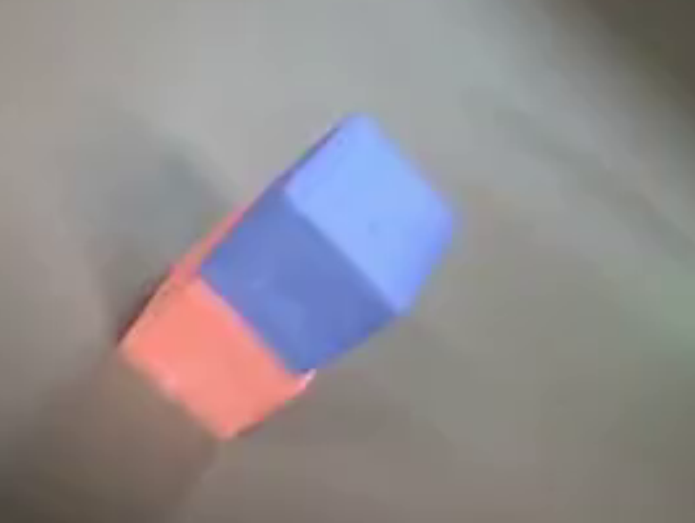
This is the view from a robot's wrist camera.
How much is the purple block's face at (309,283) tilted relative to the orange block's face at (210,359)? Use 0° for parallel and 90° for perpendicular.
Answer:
4 degrees
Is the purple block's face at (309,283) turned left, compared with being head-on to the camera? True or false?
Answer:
True
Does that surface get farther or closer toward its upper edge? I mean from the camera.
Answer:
Closer
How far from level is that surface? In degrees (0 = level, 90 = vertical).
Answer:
86 degrees
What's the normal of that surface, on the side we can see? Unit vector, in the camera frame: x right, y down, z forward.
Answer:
(-0.44, 0.52, -0.73)
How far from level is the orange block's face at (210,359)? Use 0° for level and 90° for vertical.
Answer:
86 degrees
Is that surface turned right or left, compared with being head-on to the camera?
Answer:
Left
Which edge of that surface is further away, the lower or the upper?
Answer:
Lower
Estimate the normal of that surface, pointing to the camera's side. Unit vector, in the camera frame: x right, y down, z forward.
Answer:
(-0.39, 0.57, -0.72)
